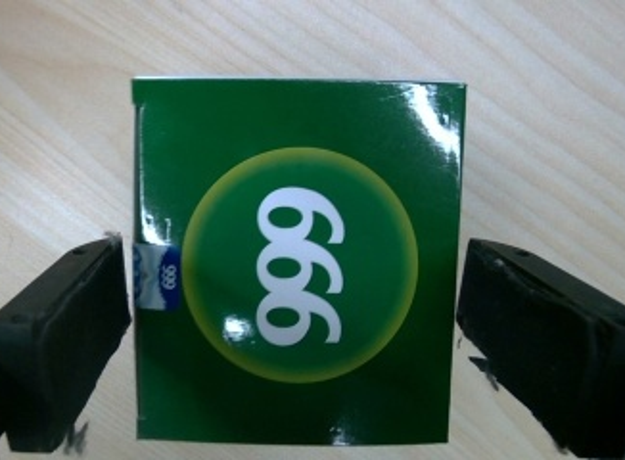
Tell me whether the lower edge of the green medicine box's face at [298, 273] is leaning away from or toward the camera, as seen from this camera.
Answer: away
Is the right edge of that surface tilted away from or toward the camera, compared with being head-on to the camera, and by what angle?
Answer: 5° away
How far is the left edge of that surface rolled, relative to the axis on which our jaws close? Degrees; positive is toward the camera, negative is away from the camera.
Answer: -1
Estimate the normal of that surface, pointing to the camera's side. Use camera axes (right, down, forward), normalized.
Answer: x=0.12, y=0.10, z=-0.99
